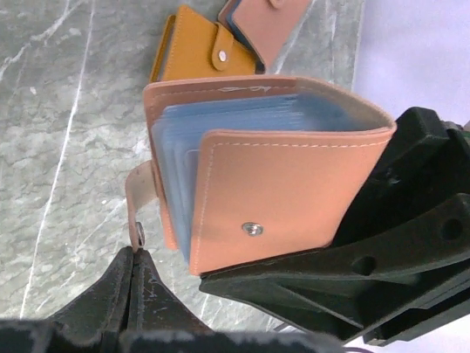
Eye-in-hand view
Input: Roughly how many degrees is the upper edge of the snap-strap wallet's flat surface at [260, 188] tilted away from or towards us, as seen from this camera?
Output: 50° towards.
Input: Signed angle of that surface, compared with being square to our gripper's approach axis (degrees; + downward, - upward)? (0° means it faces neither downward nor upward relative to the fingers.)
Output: 3
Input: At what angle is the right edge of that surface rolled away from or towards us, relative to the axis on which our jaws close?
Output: 6° towards.
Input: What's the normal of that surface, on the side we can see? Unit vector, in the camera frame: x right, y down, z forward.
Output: [0.03, 0.74, -0.67]
